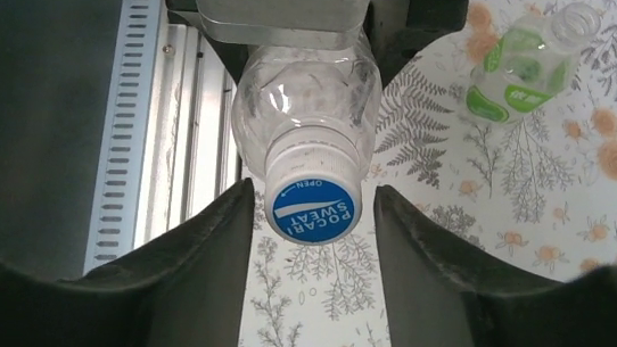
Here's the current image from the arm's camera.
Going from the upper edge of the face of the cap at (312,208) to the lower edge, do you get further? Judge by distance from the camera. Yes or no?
Yes.

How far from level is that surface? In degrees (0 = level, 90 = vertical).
46 degrees.

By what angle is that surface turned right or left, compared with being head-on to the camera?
2 degrees right.

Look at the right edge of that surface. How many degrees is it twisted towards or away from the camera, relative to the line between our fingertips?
2 degrees away.

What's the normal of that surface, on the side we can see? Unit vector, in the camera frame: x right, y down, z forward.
x=0.02, y=0.56, z=-0.83

